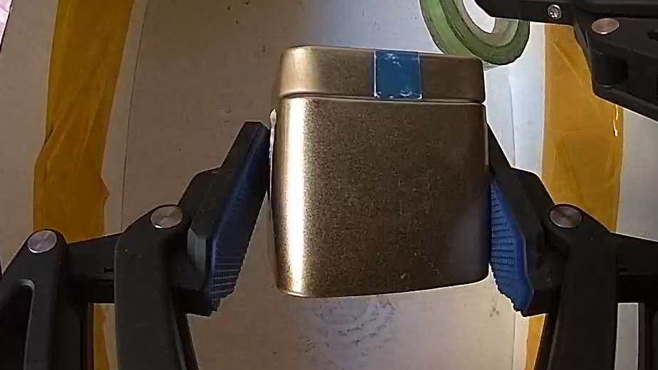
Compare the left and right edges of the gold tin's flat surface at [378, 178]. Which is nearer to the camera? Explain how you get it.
Normal (right, down, forward): x=0.16, y=0.06, z=-0.99
Result: Left.
